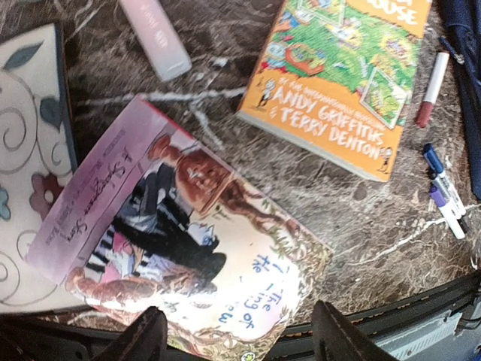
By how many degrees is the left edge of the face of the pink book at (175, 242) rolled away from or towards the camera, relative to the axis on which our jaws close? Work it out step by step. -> Normal (right, down, forward): x=0.41, y=-0.02, z=-0.91
Line between the fingertips: x=1.00, y=-0.02, z=0.01
Result: towards by 24°
